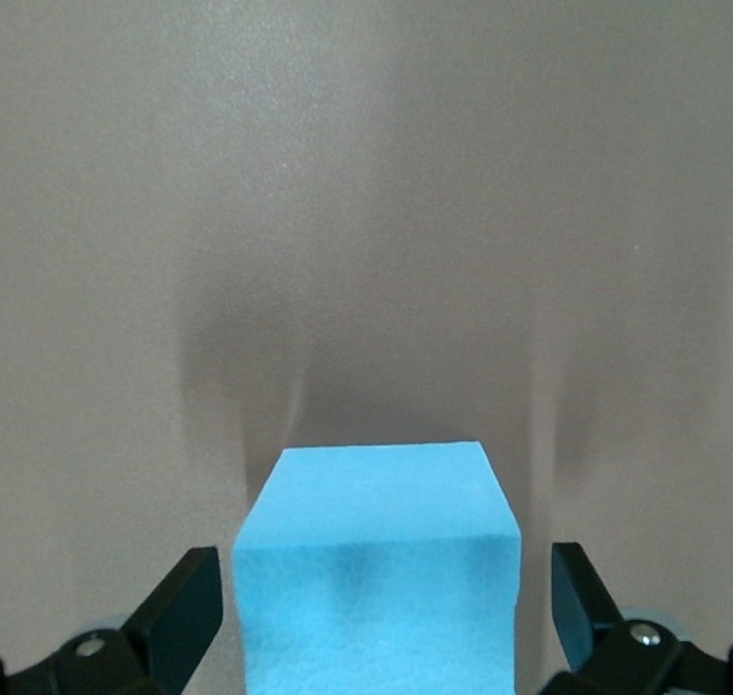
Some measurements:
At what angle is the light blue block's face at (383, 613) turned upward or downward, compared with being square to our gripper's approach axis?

down by 1°

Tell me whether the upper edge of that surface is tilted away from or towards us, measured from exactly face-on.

towards

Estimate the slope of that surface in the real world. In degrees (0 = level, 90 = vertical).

2°

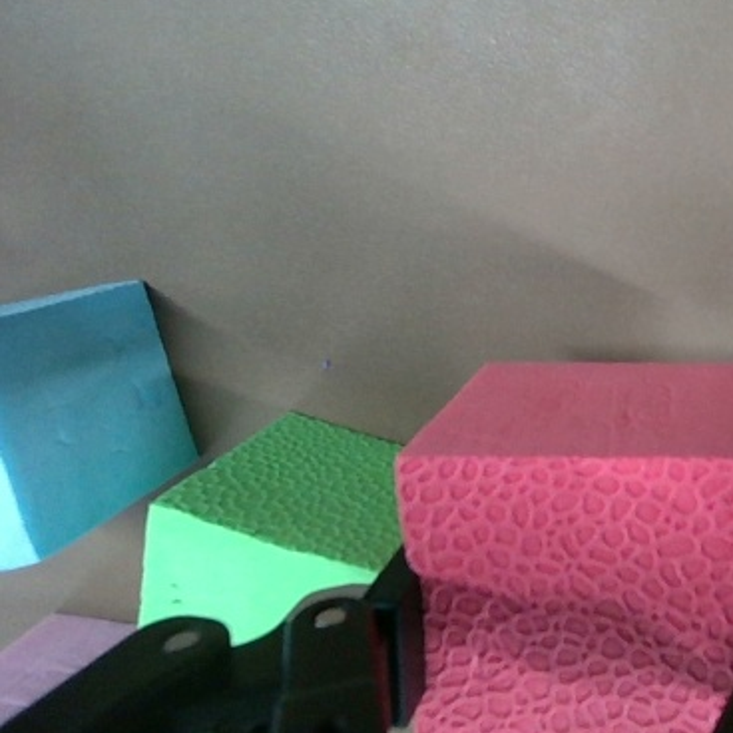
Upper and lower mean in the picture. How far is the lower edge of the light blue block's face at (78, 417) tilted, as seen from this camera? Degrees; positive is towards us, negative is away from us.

6

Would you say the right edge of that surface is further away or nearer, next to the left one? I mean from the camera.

further away

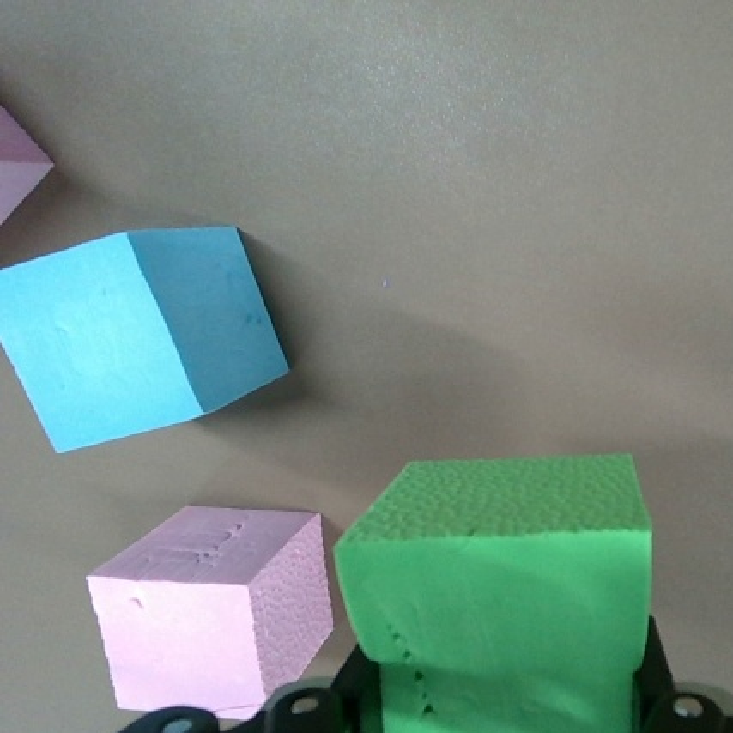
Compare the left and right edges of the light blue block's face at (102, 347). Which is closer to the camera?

right

